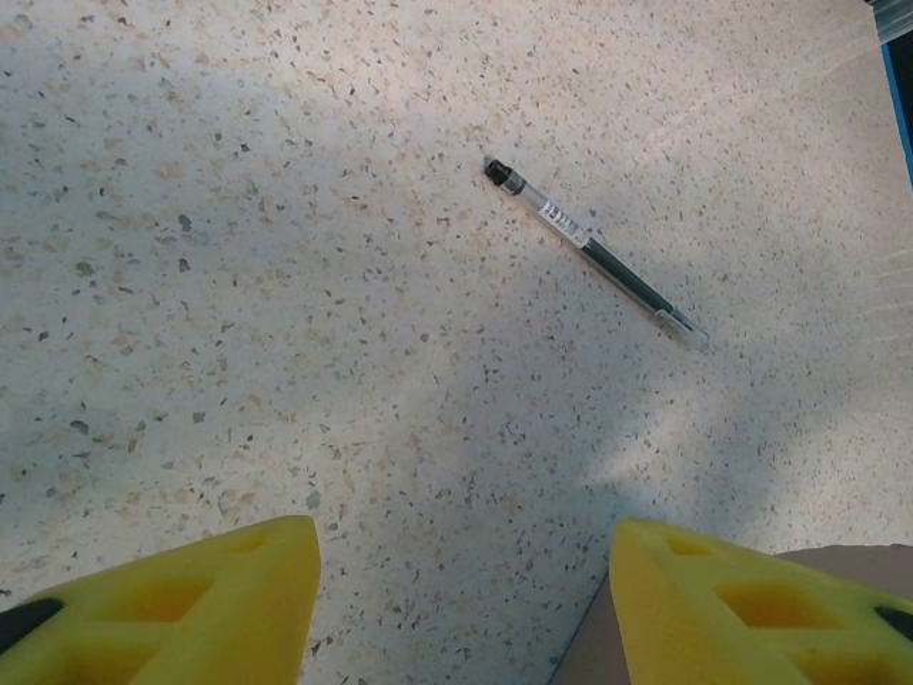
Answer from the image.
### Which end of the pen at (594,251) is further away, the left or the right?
right

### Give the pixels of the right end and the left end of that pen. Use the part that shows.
(707,348) and (485,158)

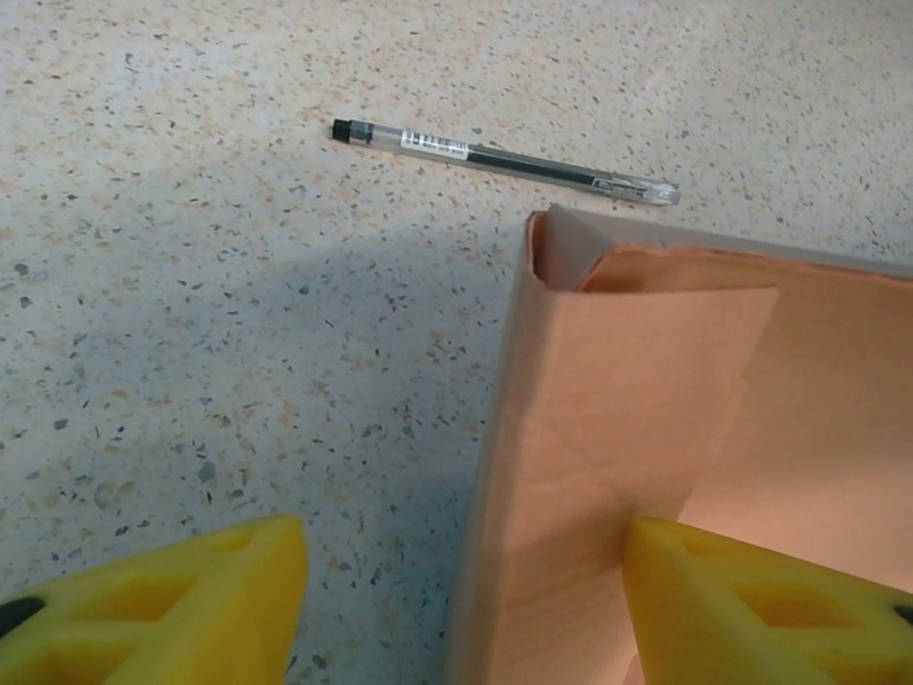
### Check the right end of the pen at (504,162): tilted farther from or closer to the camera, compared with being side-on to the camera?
farther

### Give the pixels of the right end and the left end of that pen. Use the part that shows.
(679,199) and (331,126)

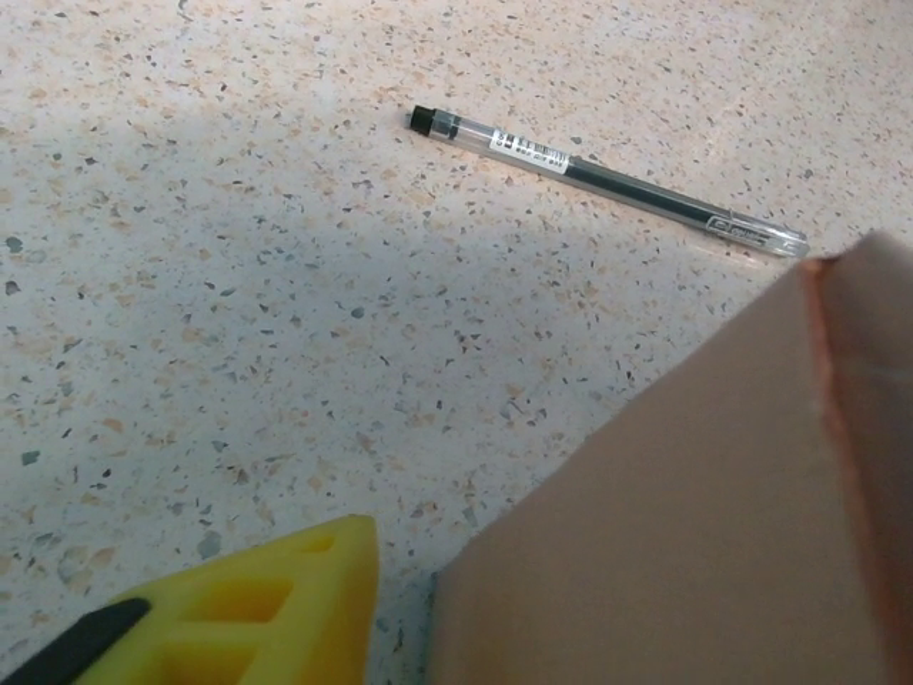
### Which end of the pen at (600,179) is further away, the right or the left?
right

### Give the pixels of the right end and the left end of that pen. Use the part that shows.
(806,252) and (412,114)

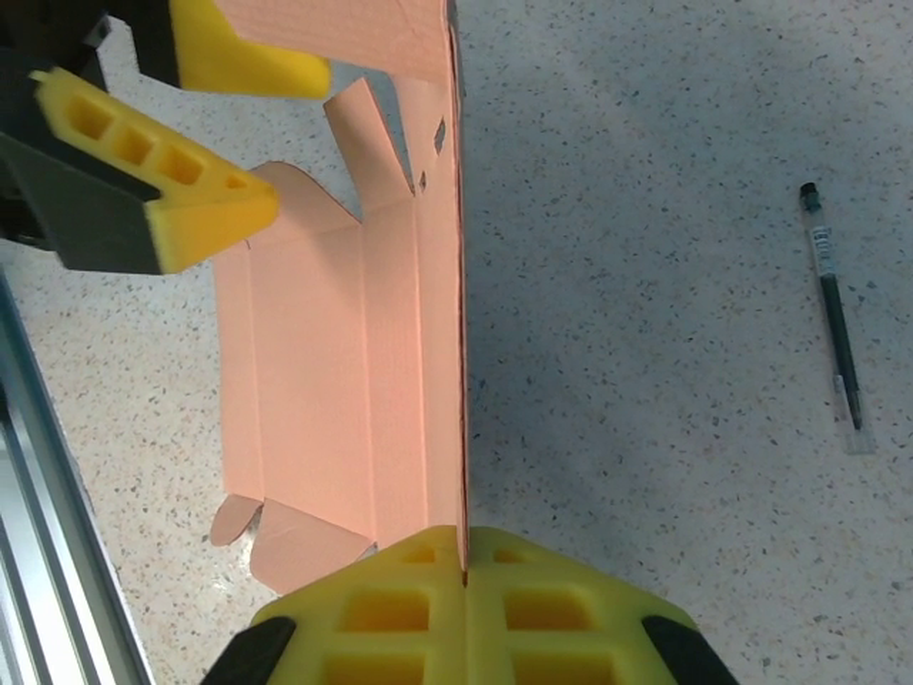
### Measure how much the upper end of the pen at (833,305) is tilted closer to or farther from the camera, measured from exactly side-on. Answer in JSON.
{"direction": "farther", "degrees": 16}

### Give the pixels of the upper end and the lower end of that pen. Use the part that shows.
(808,182) and (857,430)

